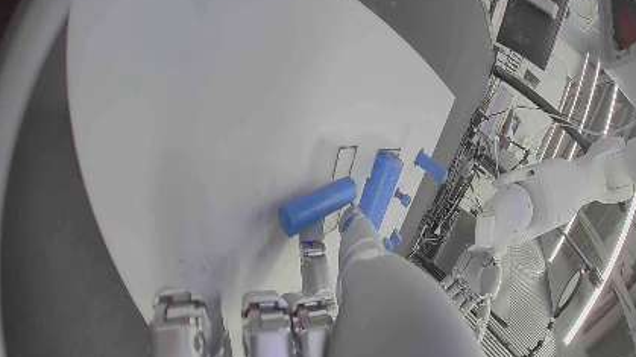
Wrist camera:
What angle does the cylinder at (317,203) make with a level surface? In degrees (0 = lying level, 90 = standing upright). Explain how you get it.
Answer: Ends: right (355,185); left (279,222)
Axis, left to right (right, down, forward): (0.80, -0.25, 0.55)
Up: (0.68, 0.42, -0.60)
Result: 6 degrees
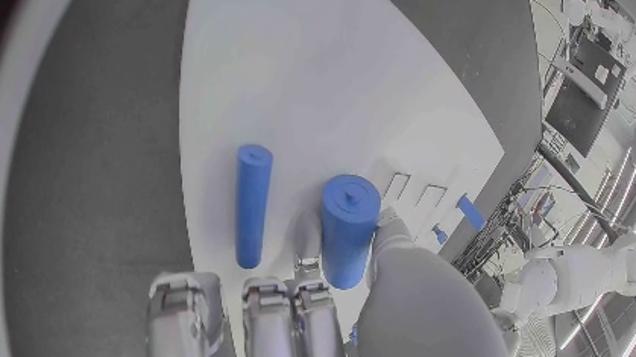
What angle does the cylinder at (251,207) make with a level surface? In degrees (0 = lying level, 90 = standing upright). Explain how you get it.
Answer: Ends: upper (257,145); lower (247,268)
Axis, lower to upper (right, down, forward): (0.30, -0.83, -0.48)
Up: (0.43, 0.53, -0.73)
Result: 2 degrees
